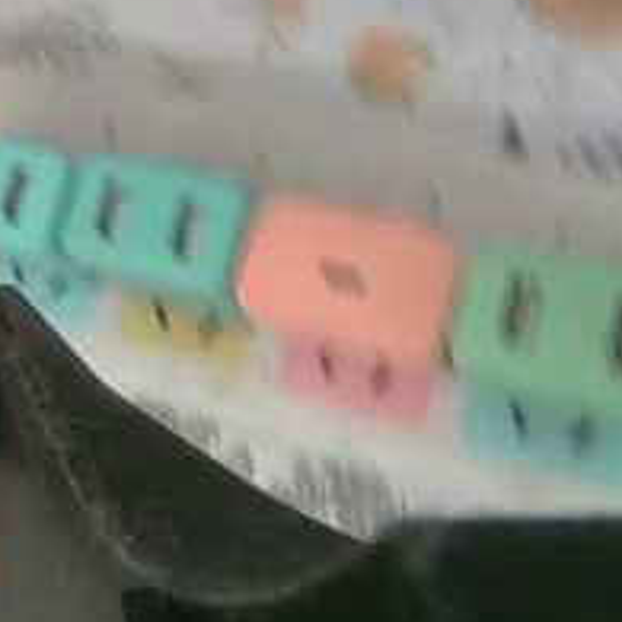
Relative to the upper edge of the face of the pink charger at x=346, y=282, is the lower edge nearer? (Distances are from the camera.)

Yes.

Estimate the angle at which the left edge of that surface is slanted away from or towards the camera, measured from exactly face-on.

9 deg away.

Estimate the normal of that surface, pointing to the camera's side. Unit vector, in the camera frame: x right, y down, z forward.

(-0.18, -0.15, -0.97)

